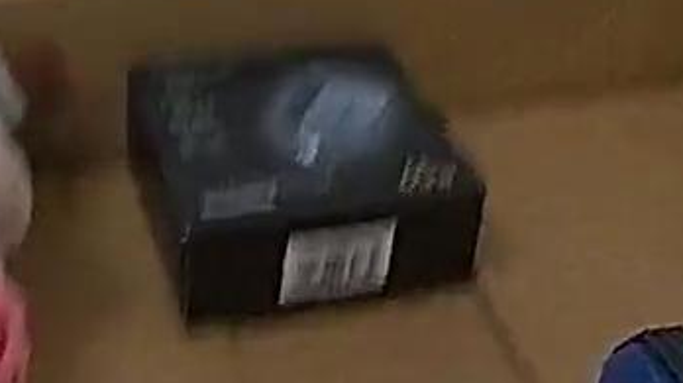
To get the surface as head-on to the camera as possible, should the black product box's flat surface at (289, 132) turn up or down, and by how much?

Turn it 55 deg down.

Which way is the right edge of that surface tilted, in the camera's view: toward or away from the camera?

Away.

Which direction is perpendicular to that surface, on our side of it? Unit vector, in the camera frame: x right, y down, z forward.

x=0.11, y=-0.79, z=-0.60

